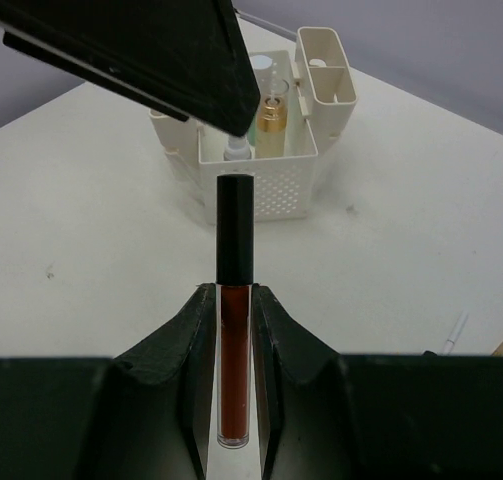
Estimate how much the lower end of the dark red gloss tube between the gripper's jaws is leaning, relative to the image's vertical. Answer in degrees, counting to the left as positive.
0
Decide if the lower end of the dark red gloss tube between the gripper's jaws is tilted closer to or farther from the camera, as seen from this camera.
Farther.
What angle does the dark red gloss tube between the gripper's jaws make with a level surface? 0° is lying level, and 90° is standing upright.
45°.
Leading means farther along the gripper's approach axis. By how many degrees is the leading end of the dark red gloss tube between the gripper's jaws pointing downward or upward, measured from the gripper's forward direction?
Up by 51°.
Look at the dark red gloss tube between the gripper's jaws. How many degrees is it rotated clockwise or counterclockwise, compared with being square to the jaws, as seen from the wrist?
CW by 1°.
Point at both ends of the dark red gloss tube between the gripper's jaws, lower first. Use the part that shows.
x=234, y=447 and x=235, y=174
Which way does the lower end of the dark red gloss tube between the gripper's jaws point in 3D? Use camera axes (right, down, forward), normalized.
(-0.01, 0.99, 0.17)
